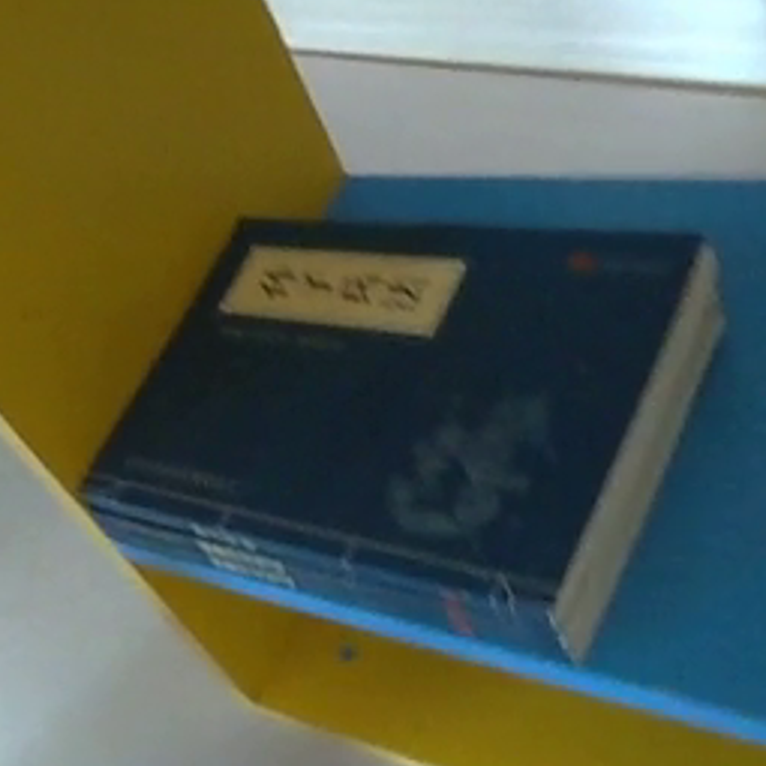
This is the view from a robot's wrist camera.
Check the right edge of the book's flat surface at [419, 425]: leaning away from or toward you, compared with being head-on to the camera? Toward me
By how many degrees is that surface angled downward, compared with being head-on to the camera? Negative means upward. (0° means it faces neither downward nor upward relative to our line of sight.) -37
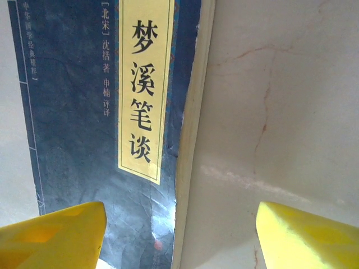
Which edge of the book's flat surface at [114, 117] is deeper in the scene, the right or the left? The left edge
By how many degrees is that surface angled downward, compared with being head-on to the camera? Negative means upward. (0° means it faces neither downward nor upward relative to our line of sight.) 17
